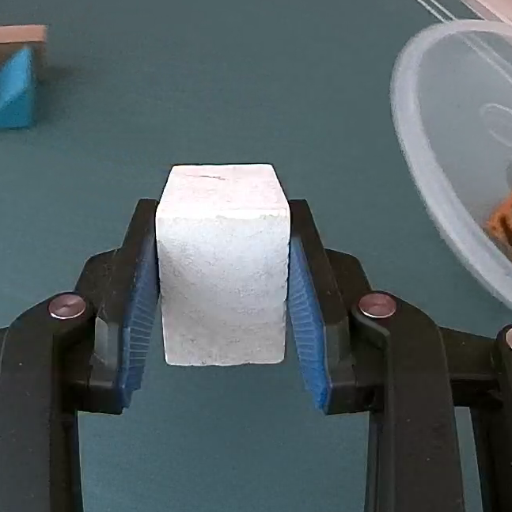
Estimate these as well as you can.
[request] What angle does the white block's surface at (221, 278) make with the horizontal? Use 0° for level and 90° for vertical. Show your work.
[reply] Normal (right, down, forward): [0.02, 0.39, -0.92]
Up: [0.20, -0.46, -0.86]
Result: 52 degrees
